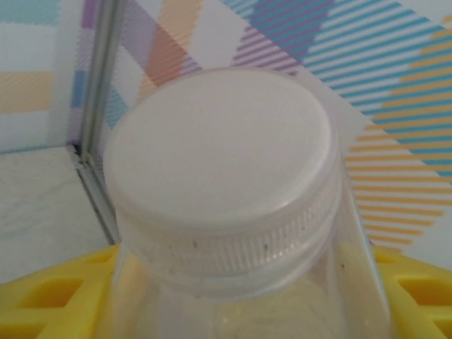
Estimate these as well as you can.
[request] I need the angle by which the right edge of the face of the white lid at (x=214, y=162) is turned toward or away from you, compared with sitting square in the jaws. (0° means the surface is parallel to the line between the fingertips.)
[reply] Toward by 5°.
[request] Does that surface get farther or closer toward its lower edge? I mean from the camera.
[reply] Closer.
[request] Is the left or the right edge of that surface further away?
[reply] Left.
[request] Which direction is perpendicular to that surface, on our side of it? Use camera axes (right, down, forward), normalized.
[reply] x=-0.11, y=-0.64, z=-0.76
